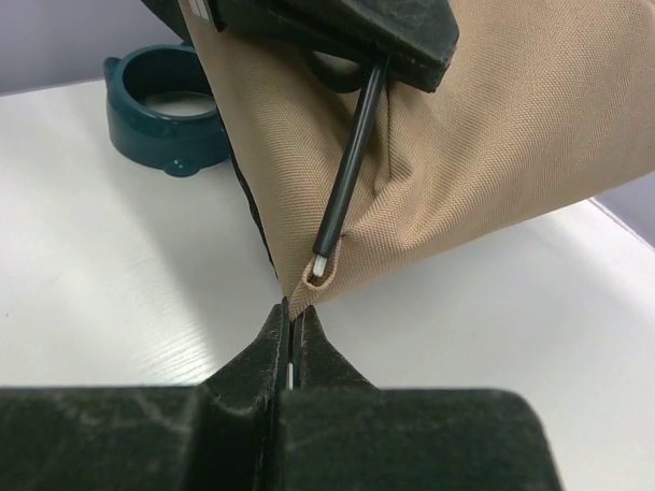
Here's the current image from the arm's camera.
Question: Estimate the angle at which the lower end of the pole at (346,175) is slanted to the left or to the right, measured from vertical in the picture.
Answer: Left by 17°

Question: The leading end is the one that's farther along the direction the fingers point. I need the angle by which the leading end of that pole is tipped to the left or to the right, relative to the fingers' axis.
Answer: Right by 20°

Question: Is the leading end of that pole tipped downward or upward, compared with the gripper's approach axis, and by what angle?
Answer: Up by 33°

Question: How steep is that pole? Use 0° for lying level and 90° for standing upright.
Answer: 33°

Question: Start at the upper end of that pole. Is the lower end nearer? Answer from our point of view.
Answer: Yes

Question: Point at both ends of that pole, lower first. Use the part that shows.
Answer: (316,276) and (380,63)

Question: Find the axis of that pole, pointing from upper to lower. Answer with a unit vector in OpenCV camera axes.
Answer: x=-0.28, y=0.95, z=-0.16

